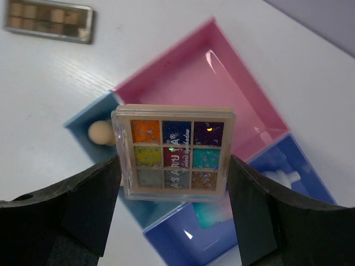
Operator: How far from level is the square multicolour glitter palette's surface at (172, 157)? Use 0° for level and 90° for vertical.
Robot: 25°
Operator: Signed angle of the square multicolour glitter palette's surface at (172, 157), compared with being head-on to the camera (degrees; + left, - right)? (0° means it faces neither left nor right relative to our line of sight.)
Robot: 4
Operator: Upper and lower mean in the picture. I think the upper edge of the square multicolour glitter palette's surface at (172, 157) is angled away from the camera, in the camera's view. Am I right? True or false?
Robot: False
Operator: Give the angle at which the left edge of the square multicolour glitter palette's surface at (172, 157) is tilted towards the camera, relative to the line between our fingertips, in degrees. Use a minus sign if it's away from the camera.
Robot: -1
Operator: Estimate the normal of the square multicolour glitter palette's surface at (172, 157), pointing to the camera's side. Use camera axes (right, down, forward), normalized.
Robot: (-0.04, 0.48, -0.88)
